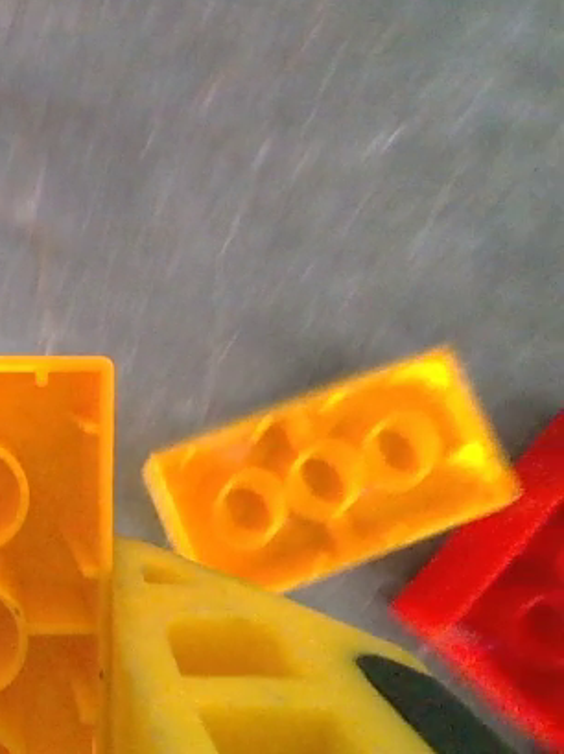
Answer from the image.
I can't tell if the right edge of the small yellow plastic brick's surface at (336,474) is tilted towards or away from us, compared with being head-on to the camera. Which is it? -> away
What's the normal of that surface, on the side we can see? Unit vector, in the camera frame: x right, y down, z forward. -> (0.34, -0.10, -0.94)
